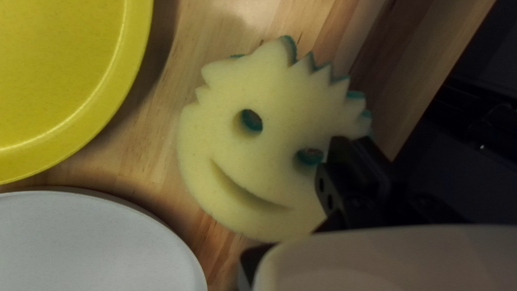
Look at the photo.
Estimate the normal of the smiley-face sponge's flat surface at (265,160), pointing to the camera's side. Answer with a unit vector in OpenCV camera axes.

[0.07, 0.33, -0.94]

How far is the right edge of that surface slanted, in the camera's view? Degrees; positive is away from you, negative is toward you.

5

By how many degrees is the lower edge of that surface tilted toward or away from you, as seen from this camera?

Away by 22 deg.

